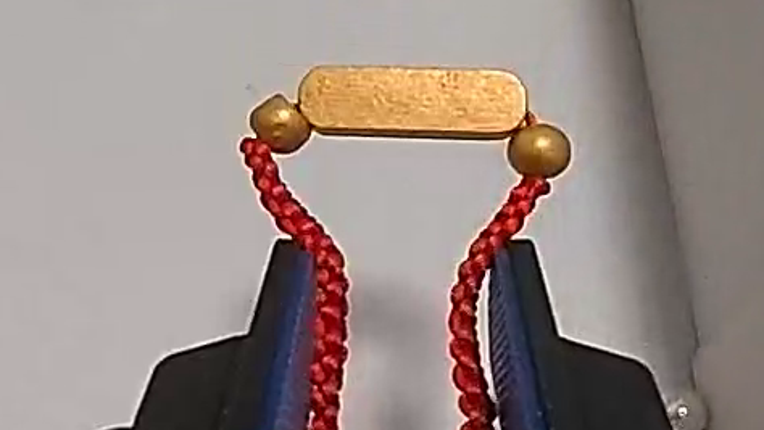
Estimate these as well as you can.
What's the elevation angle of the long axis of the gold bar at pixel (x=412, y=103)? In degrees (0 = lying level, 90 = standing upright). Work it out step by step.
Ends: right (x=528, y=106); left (x=297, y=99)
Axis, left to right (right, down, forward): [1.00, 0.03, 0.01]
Up: [0.01, -0.42, -0.91]
Result: 0 deg
